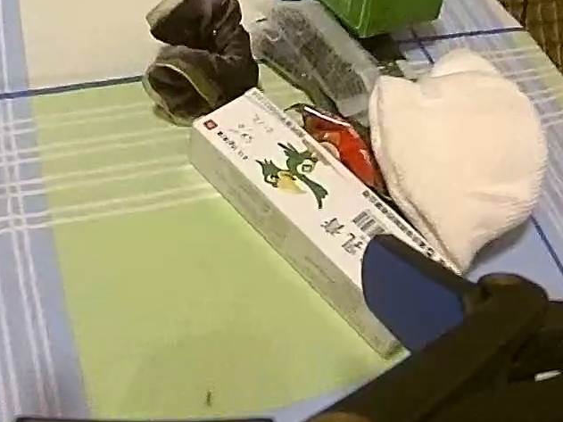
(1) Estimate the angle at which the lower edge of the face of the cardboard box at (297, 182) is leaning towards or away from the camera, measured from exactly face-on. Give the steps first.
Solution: Normal (right, down, forward): [0.20, -0.55, -0.81]
Result: 37 deg towards the camera
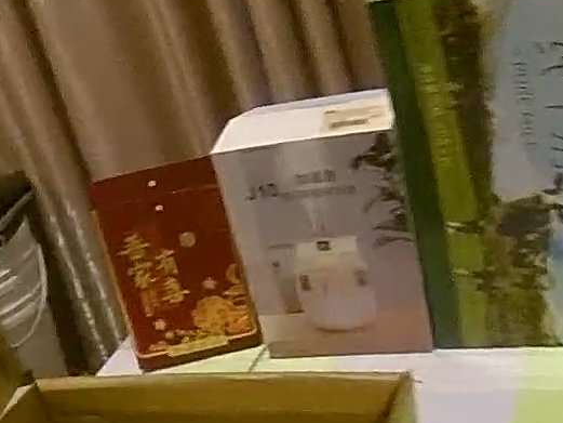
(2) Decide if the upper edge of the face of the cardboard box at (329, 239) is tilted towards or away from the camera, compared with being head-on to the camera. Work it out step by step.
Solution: Normal (right, down, forward): [-0.22, 0.36, -0.91]
Result: towards the camera
